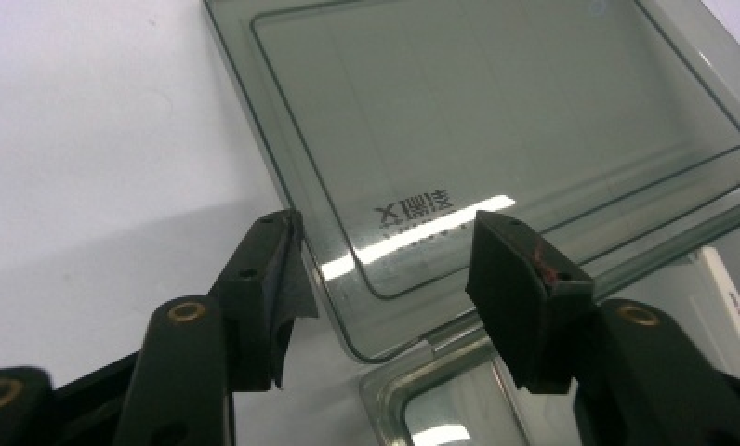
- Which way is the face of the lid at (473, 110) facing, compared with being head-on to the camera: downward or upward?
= Upward.
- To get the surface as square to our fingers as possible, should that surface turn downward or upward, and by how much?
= Turn it downward by 32 degrees.
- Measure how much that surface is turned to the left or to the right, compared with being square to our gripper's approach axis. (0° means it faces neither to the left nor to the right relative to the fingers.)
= To the right by 16 degrees.
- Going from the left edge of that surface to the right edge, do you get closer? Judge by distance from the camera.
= No.
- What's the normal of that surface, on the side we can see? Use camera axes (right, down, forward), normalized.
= [0.29, -0.25, -0.93]
